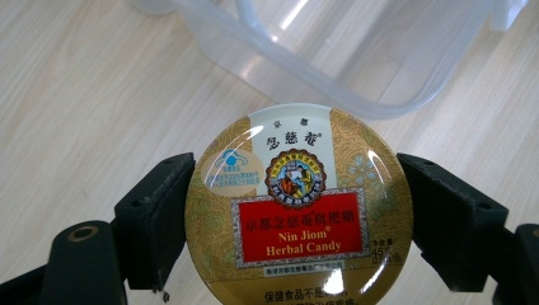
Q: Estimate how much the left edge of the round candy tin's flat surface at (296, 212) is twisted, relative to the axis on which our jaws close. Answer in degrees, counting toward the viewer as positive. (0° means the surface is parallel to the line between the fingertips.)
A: -1
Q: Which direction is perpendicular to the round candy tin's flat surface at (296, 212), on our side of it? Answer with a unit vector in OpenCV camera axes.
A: x=-0.01, y=-0.06, z=-1.00
